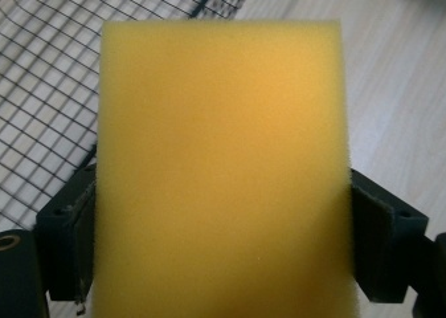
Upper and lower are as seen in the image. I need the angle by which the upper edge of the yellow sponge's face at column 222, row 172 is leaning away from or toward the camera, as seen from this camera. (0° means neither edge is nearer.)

1° away

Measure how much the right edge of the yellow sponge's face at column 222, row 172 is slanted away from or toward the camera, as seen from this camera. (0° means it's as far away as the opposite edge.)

7° away

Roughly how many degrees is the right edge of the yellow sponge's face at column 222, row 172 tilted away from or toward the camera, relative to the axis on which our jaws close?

1° away

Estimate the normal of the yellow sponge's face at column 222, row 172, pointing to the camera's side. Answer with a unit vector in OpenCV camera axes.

(0.13, -0.06, -0.99)

